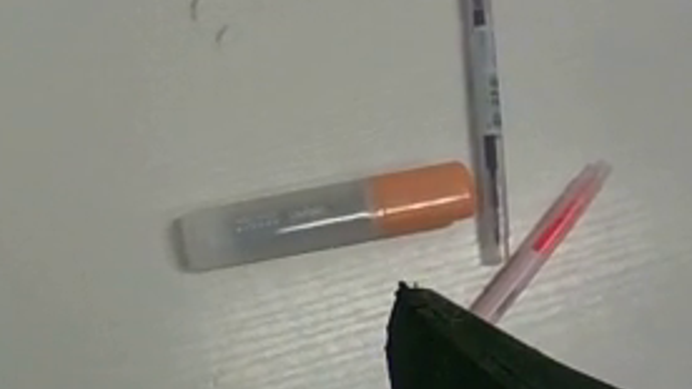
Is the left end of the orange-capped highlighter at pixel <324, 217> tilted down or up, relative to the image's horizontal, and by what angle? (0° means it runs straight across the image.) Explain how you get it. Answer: Ends: left <180, 245>; right <474, 189>
Result: down by 11°
